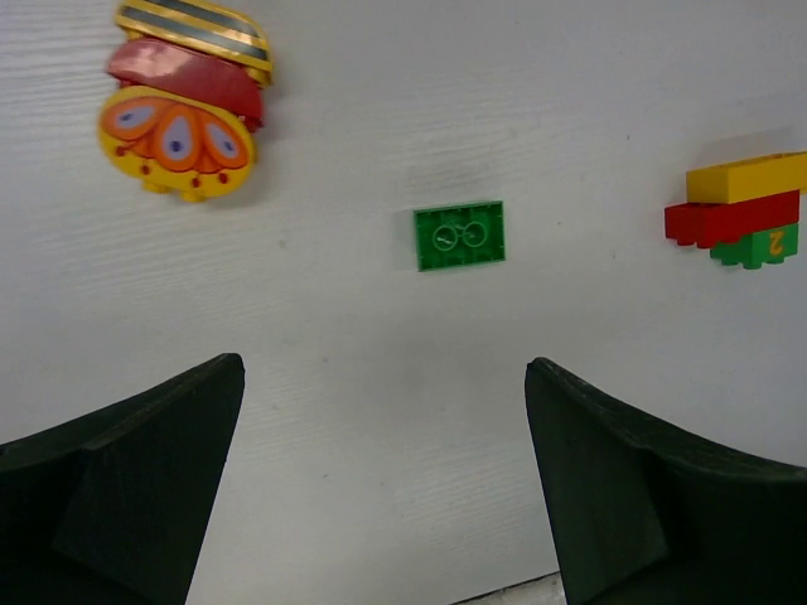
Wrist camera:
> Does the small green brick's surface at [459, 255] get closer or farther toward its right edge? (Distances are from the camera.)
farther
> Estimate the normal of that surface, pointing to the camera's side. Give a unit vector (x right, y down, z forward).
[0.14, 0.18, -0.97]
